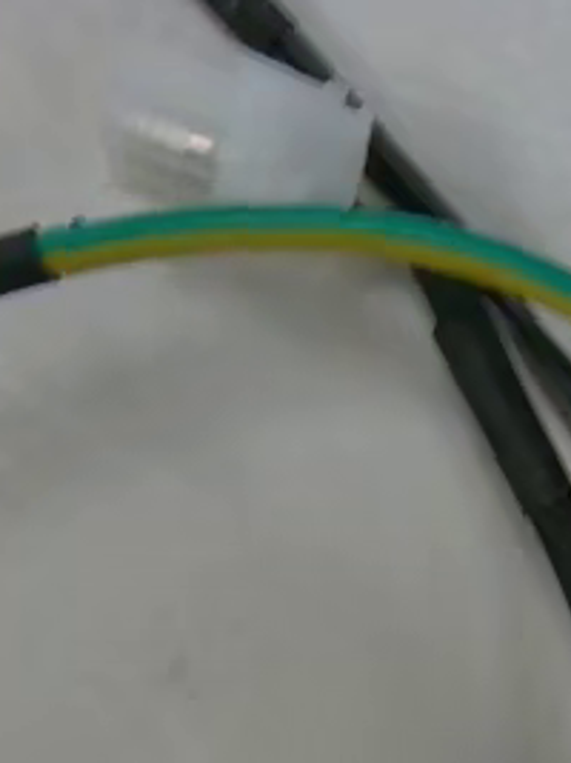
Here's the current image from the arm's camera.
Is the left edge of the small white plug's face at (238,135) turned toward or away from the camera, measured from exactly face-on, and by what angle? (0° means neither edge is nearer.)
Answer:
20° away
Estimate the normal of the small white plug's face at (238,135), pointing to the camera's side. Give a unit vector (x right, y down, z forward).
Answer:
(-0.31, -0.06, -0.95)
